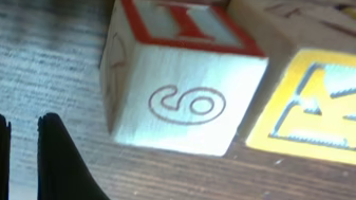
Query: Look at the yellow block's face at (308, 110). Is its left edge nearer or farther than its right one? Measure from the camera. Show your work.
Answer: Normal (right, down, forward): (0.27, 0.62, -0.74)
Result: Nearer.
